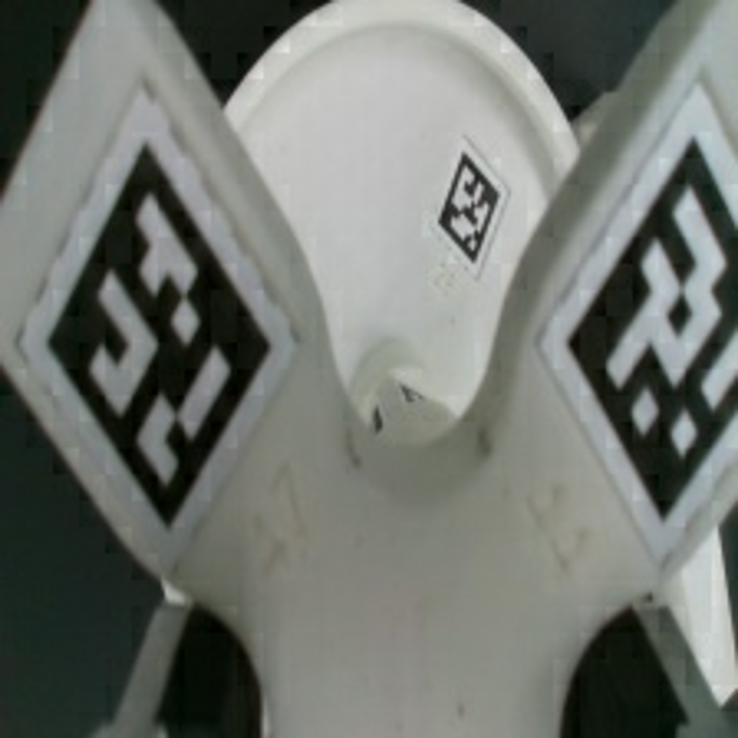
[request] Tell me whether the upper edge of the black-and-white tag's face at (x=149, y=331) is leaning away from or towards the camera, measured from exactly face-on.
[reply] towards the camera
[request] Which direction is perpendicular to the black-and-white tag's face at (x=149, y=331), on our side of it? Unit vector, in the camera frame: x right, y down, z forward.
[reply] x=0.03, y=0.36, z=-0.93
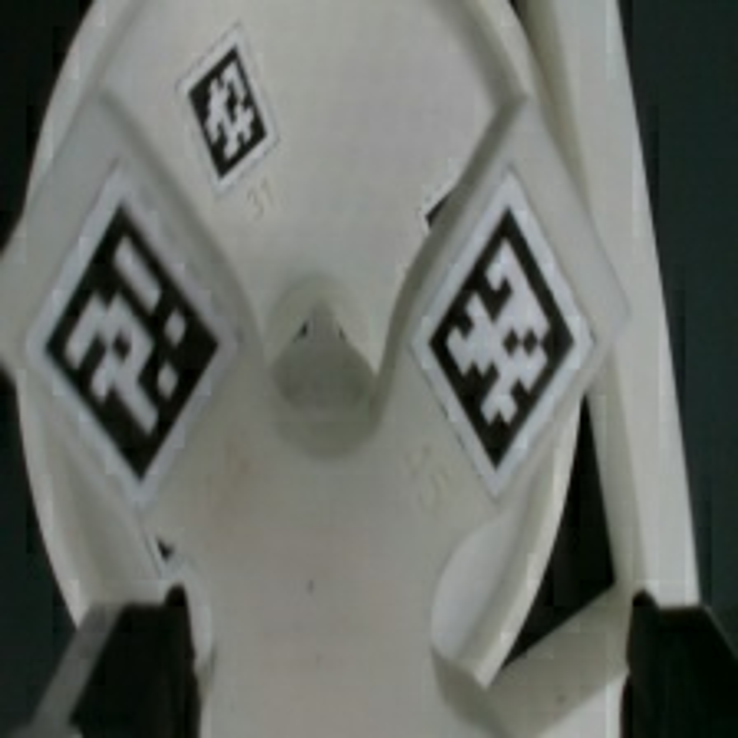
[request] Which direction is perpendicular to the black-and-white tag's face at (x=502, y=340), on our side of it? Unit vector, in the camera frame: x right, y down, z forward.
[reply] x=0.10, y=0.23, z=-0.97
